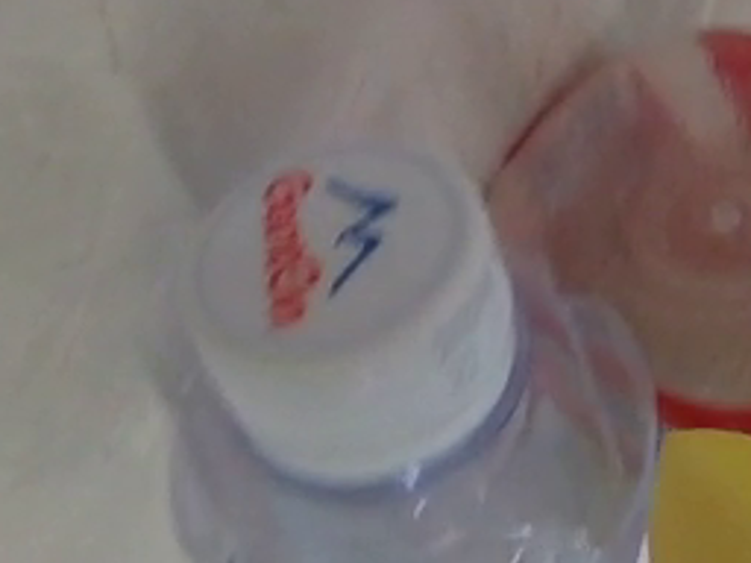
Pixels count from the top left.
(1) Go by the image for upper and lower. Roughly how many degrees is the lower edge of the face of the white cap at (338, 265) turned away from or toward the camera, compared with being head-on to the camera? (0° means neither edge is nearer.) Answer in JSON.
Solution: {"direction": "toward", "degrees": 40}
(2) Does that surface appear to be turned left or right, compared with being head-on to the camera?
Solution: left
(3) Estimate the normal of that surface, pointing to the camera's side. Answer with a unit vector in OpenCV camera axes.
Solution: (-0.28, -0.60, -0.75)
